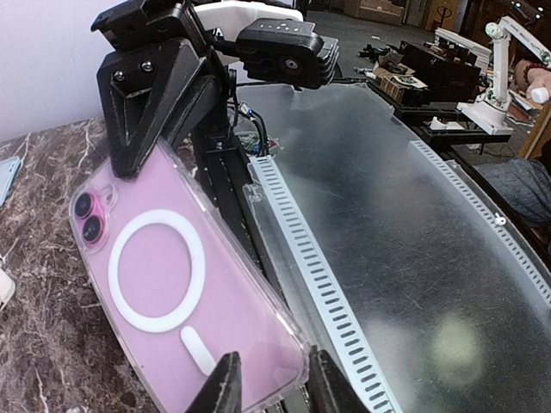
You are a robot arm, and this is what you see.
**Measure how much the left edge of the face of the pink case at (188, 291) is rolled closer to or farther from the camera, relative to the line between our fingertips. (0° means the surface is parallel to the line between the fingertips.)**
farther by 13 degrees

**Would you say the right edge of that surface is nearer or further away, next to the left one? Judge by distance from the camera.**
nearer

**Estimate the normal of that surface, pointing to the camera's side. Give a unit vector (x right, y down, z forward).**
x=-0.23, y=-0.30, z=-0.92

